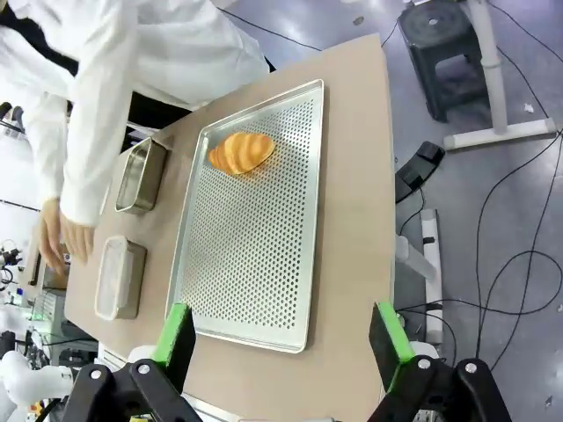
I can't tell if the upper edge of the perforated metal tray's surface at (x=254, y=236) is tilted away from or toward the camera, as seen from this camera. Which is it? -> away
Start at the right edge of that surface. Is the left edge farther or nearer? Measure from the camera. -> farther
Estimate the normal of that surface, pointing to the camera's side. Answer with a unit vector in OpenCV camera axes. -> x=-0.60, y=-0.31, z=-0.74
